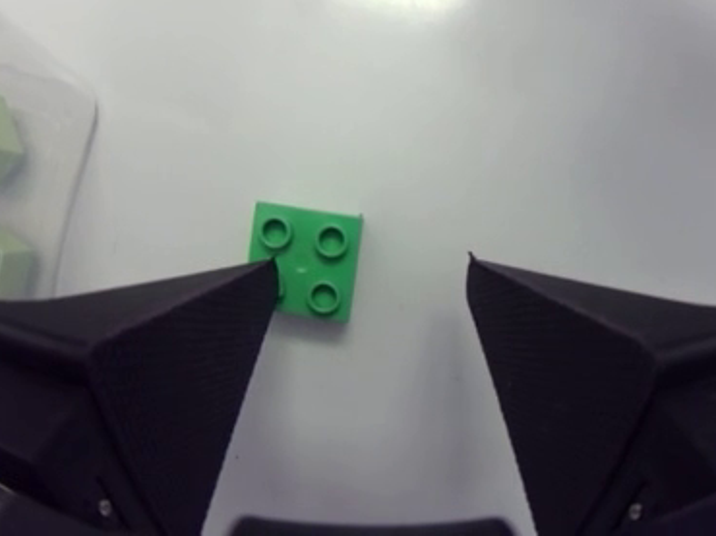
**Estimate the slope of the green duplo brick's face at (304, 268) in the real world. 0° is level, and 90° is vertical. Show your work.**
Normal (right, down, forward): [-0.01, 0.15, -0.99]
Up: [-0.02, 0.12, -0.99]
Result: 2°

